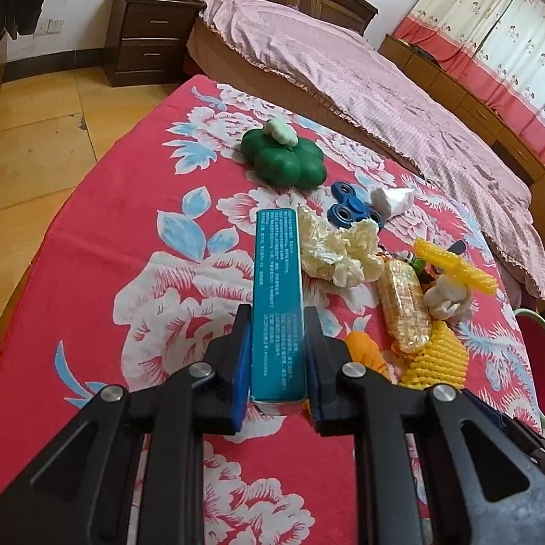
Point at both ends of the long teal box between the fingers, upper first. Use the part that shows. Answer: (276, 207) and (280, 412)
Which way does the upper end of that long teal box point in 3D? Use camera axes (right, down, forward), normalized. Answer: x=0.00, y=-0.86, z=0.50
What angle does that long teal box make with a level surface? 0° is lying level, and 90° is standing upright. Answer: 3 degrees
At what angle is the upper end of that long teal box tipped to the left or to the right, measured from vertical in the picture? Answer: Left by 1 degree
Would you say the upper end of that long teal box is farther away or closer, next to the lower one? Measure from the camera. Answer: Farther away
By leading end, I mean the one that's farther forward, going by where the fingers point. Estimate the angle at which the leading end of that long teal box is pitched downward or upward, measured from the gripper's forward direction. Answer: Up by 38 degrees
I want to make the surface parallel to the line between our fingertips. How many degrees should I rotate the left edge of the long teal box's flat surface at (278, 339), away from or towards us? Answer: Turn it towards us by 3 degrees
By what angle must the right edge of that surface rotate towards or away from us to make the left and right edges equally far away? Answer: Turn it away from us by 3 degrees
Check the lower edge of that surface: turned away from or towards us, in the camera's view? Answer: Towards
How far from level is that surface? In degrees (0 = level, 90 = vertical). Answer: 25 degrees
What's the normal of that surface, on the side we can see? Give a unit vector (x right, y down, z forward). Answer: x=-0.06, y=-0.48, z=-0.87
